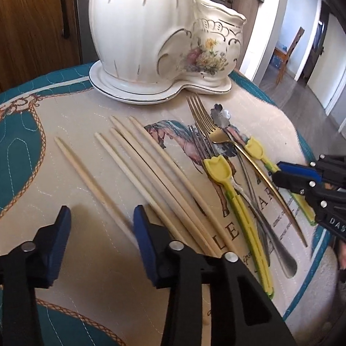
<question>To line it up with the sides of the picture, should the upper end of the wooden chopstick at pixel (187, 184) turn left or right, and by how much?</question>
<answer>turn it 38° right</answer>
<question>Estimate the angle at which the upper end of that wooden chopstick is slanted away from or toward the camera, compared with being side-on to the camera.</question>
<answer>9° away from the camera</answer>
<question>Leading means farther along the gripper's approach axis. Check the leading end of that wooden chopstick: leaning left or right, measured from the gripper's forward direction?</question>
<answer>left</answer>
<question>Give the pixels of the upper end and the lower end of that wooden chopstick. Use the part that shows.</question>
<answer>(129, 116) and (237, 256)</answer>
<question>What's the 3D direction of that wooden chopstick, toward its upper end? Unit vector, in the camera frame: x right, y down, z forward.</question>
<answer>[-0.62, -0.75, 0.22]</answer>
